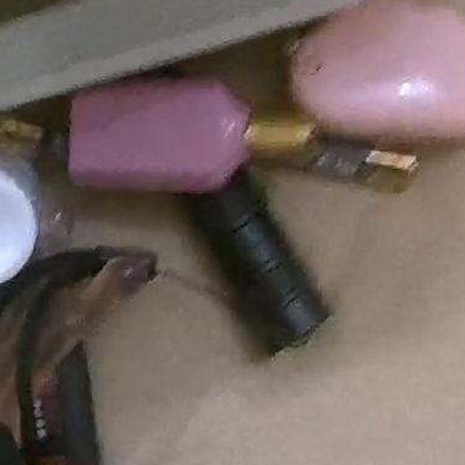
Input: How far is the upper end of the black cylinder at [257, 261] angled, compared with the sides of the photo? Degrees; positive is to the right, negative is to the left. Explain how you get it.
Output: Ends: upper [210, 179]; lower [300, 344]
Result: -29
